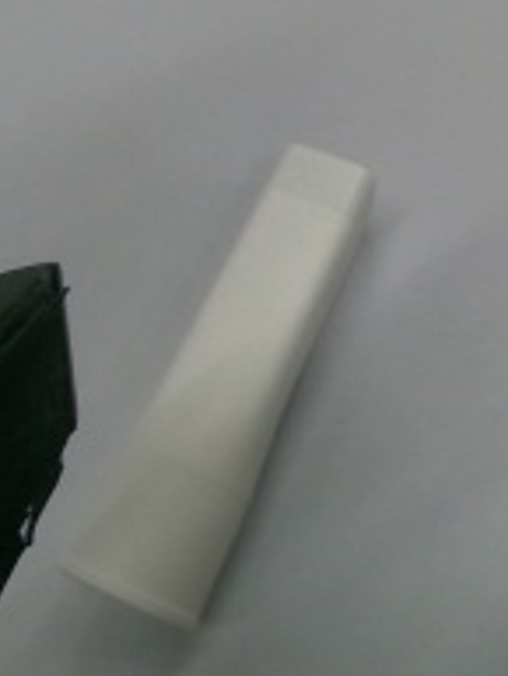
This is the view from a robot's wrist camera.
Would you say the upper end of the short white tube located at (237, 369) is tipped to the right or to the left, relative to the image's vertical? To the right
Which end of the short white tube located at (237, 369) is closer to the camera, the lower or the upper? The lower end
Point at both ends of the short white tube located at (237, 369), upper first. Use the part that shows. (336, 153) and (128, 607)
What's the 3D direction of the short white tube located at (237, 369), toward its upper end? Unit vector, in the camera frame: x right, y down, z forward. x=0.39, y=-0.86, z=0.33
